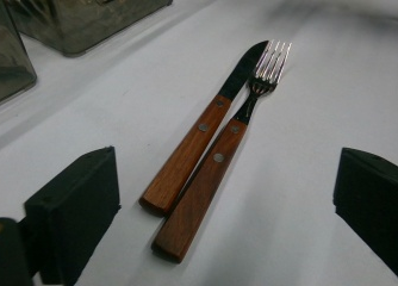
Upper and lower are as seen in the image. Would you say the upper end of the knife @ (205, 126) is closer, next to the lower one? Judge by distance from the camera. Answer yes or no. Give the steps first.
Ends: upper (264, 38); lower (148, 211)
Axis, lower to upper (right, down, forward): x=0.42, y=-0.65, z=0.63
Result: no
